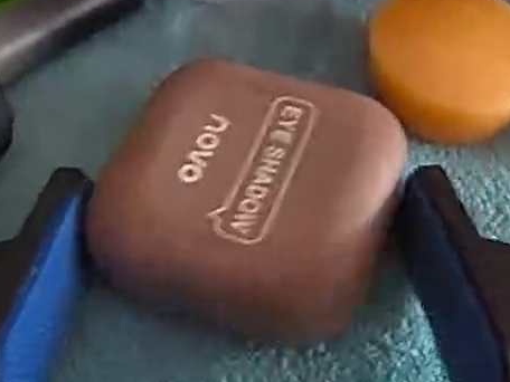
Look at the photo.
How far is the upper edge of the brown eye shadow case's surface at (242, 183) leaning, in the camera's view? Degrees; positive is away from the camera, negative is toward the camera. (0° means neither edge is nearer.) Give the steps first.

Normal (right, down, forward): x=-0.04, y=-0.54, z=-0.84
Result: 33

